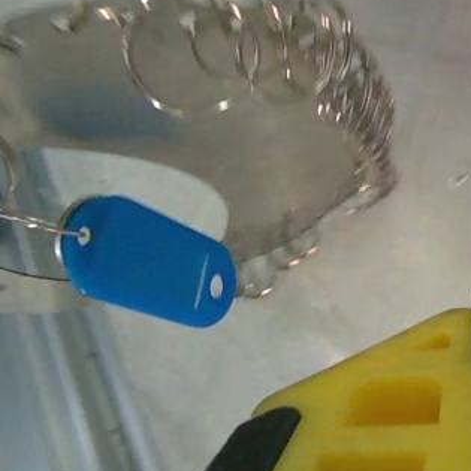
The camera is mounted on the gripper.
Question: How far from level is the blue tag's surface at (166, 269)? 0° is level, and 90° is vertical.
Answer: 81 degrees.

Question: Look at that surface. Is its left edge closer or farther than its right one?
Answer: Closer.

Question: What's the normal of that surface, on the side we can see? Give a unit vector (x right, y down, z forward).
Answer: (0.67, 0.05, -0.74)

